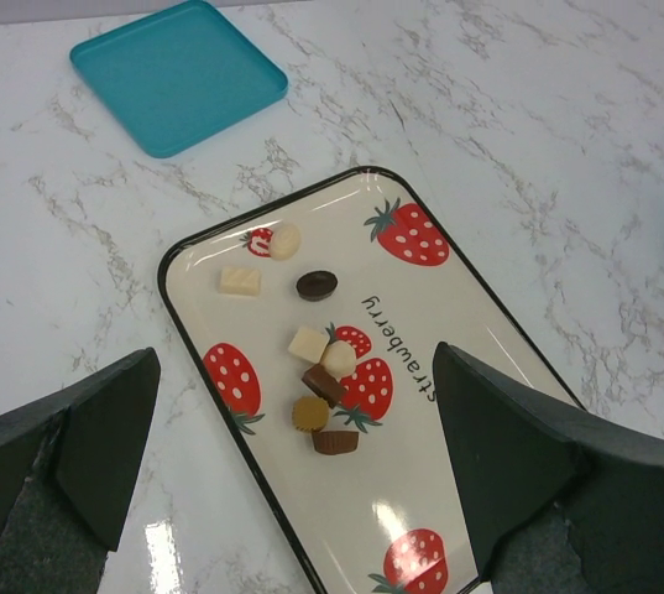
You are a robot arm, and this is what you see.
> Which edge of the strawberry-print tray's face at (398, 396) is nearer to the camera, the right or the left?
Left.
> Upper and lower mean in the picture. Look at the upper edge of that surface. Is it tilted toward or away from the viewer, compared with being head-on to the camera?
Away.
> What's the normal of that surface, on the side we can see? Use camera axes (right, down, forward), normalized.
x=0.16, y=-0.42, z=-0.89
